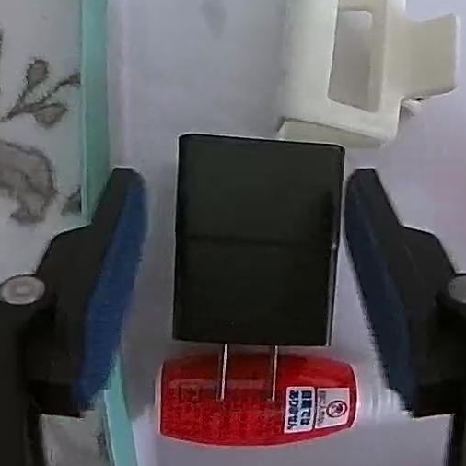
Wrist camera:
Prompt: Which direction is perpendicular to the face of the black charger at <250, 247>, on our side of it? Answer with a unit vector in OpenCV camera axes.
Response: [-0.02, 0.02, -1.00]

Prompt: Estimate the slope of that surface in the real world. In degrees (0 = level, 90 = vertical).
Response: 6 degrees

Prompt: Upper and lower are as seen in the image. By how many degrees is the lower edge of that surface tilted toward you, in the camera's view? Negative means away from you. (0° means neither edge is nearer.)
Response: -3

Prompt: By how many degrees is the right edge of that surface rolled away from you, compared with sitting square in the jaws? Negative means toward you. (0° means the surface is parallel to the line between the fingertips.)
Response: -1

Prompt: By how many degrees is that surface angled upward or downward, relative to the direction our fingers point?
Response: Up by 34 degrees

